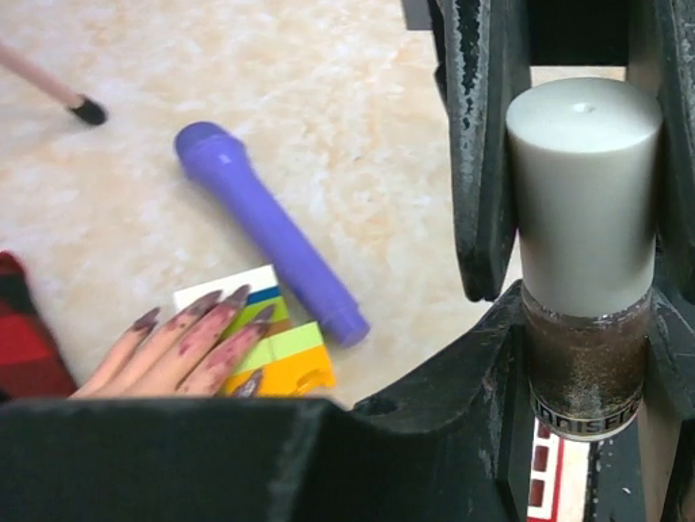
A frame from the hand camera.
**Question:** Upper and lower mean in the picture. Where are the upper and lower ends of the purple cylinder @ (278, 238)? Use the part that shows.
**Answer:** (189, 125) and (359, 340)

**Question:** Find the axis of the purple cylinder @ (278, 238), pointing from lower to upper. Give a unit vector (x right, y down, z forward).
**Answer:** (-0.55, -0.71, 0.44)

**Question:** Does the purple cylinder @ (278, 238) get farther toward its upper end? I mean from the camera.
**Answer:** yes

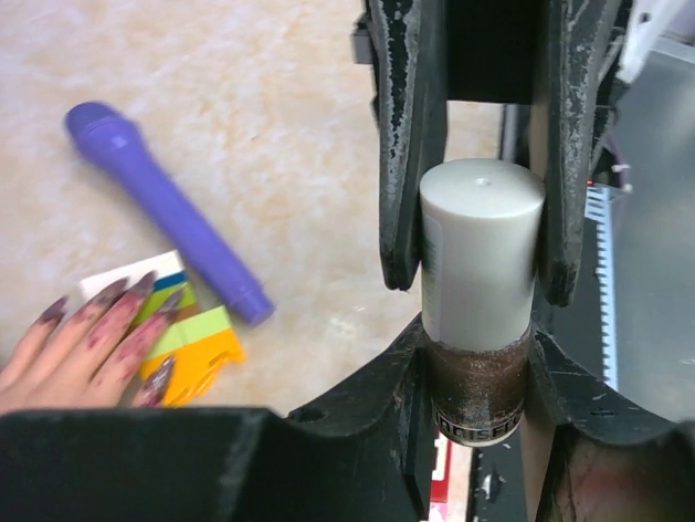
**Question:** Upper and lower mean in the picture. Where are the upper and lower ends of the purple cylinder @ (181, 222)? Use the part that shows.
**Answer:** (77, 105) and (266, 318)

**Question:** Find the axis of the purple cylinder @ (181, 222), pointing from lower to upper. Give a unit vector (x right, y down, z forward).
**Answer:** (-0.65, -0.72, 0.25)

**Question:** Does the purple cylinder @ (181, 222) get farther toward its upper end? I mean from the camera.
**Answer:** yes

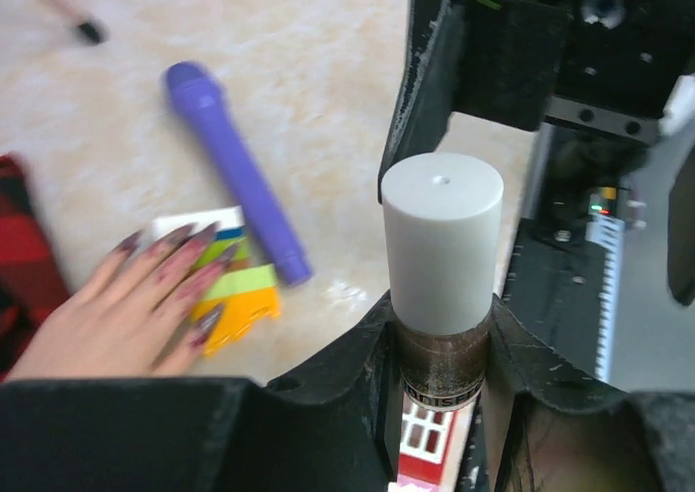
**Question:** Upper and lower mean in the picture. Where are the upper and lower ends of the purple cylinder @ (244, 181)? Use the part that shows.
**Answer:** (177, 63) and (301, 282)

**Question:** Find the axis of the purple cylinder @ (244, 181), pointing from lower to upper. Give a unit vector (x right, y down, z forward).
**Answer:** (-0.49, -0.84, 0.22)

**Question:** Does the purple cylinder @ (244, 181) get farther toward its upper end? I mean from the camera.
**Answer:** yes

